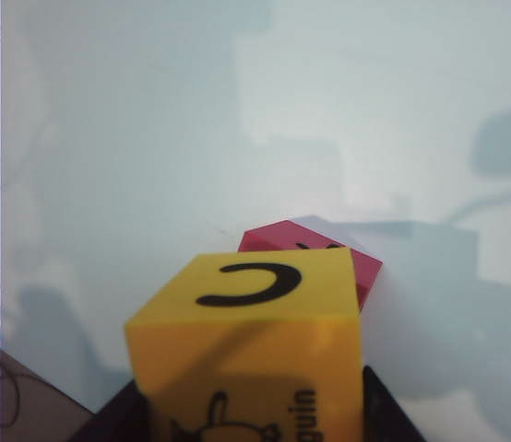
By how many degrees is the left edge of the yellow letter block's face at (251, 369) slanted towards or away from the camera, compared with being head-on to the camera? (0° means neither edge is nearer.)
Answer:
11° away
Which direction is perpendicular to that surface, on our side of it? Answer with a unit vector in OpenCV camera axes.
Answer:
[-0.18, 0.05, -0.98]
